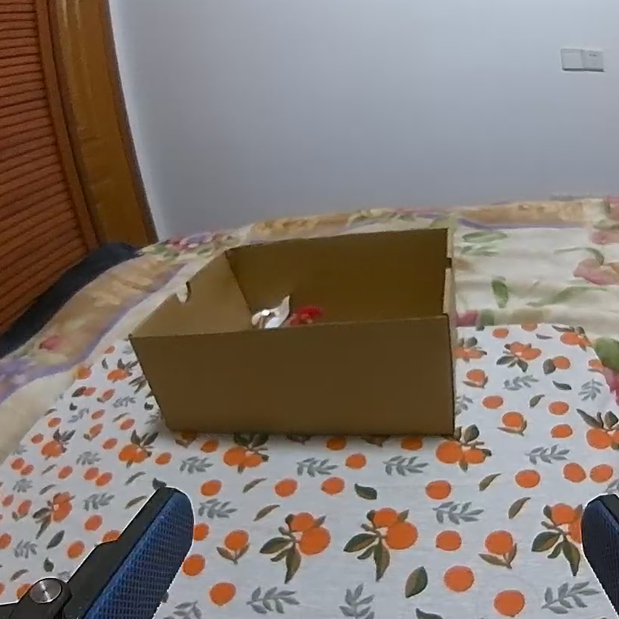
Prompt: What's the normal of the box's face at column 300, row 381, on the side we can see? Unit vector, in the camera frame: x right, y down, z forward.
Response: (-0.25, 0.50, -0.83)

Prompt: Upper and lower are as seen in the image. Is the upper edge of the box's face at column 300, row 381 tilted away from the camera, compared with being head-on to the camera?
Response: no

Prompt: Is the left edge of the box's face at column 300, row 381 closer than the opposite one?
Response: no

